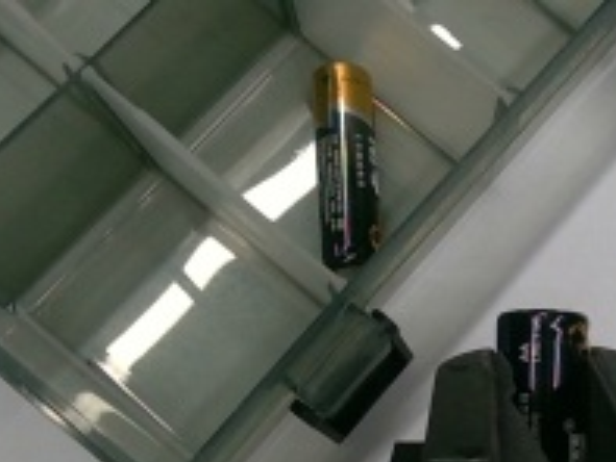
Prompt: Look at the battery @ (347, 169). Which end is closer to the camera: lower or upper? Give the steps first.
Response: Ends: lower (354, 266); upper (340, 63)
Axis, upper to lower (right, down, forward): (0.04, 0.95, -0.30)
Result: the lower end

